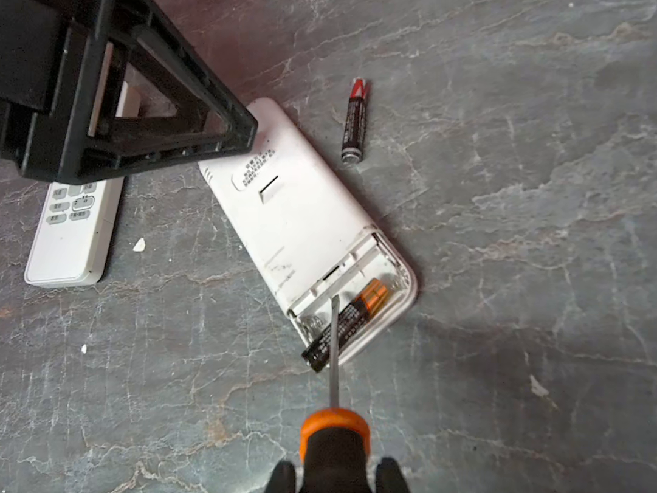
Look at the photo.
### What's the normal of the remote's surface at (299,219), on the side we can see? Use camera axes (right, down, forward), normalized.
(-0.36, -0.34, -0.87)

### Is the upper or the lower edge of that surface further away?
upper

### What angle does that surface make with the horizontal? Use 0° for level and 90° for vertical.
1°

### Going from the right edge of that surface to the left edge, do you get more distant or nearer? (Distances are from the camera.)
more distant

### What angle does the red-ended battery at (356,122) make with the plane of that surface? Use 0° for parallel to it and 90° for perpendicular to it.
1°

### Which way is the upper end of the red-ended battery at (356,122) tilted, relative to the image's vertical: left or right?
right

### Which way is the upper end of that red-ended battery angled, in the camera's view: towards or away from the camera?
away

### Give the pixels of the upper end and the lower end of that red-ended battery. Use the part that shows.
(362,78) and (350,164)

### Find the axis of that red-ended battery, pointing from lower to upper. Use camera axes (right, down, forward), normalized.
(0.15, -0.95, 0.29)

